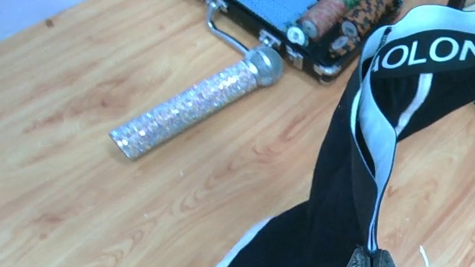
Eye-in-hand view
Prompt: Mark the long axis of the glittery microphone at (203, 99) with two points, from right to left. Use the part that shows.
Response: (280, 56) and (119, 147)

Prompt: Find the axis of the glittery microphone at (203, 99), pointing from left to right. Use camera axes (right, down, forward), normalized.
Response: x=0.82, y=-0.55, z=0.18

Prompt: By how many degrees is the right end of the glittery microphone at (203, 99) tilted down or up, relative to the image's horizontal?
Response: up by 30°

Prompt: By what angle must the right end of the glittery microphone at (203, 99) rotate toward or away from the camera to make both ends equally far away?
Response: turn it toward the camera by 10°

